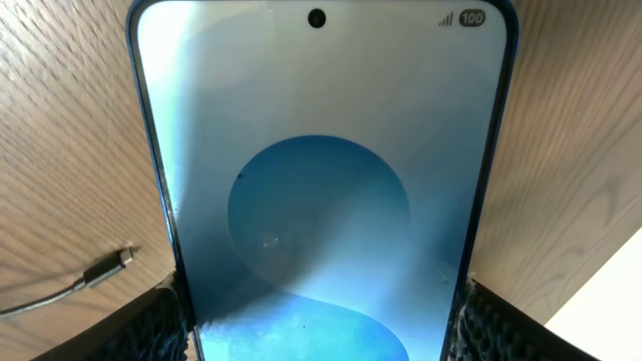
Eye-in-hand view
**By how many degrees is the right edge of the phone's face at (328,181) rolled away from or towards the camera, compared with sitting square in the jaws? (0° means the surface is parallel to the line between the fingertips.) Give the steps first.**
Normal (right, down, forward): x=-0.04, y=0.37, z=-0.93
Line between the fingertips: x=1.00, y=0.01, z=-0.01
Result: Towards by 2°

